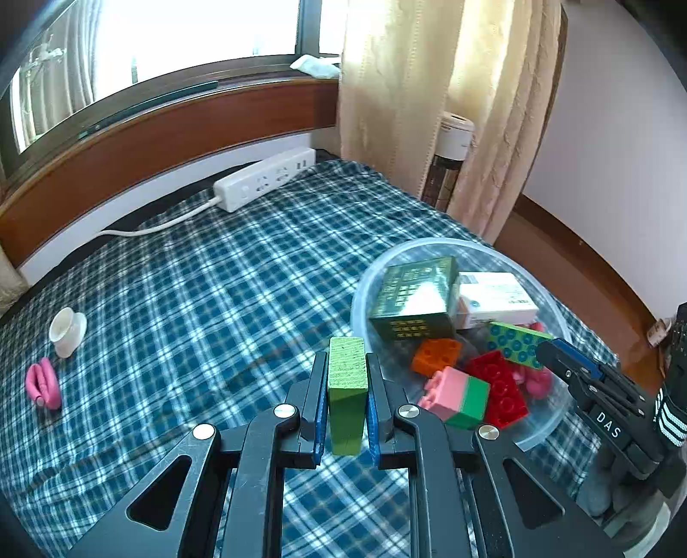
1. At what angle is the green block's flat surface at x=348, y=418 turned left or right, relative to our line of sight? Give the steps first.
Normal (right, down, forward): (-0.02, 0.44, -0.90)
Result: Left by 1°
